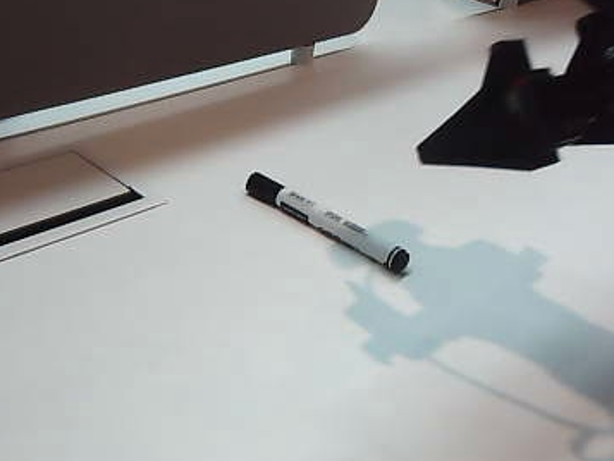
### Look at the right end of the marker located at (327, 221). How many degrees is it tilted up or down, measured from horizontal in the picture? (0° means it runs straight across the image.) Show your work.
Ends: right (407, 263); left (247, 179)
Result: 28° down

